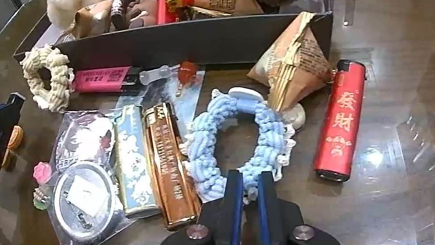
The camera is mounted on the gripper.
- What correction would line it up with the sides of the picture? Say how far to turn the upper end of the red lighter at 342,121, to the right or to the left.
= Turn it to the left by 10 degrees
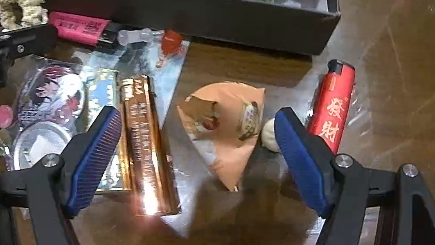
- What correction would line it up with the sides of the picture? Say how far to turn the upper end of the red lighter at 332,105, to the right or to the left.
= Turn it to the left by 14 degrees
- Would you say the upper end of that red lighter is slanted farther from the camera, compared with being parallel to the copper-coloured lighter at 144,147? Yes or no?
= Yes
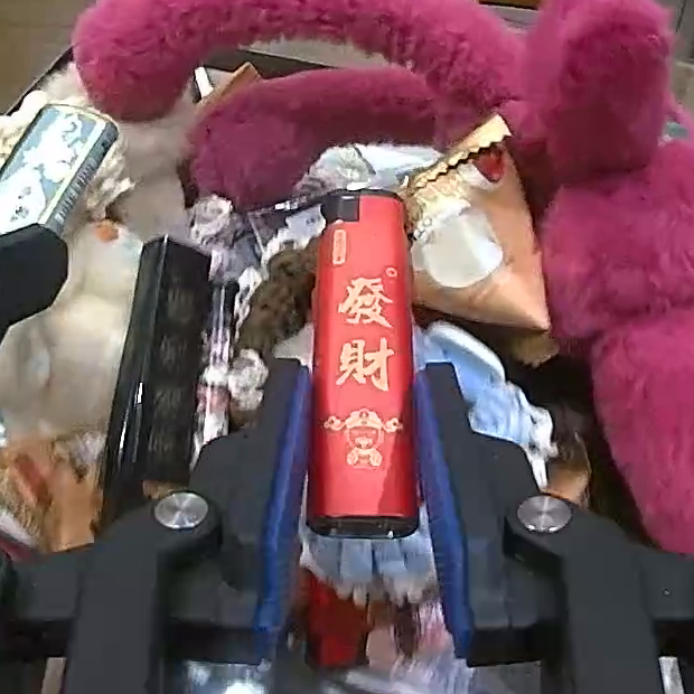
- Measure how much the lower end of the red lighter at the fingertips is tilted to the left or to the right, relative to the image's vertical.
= To the right by 1 degree
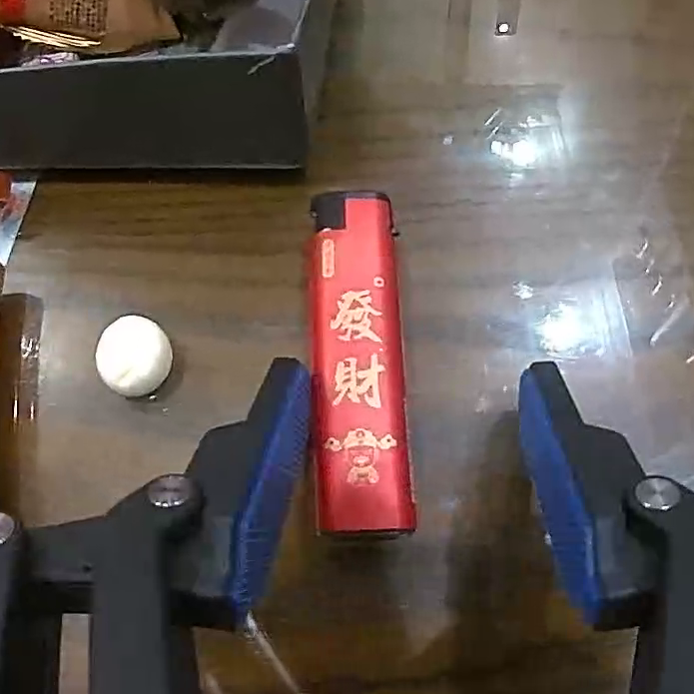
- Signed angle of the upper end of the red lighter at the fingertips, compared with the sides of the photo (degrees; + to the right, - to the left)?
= -3
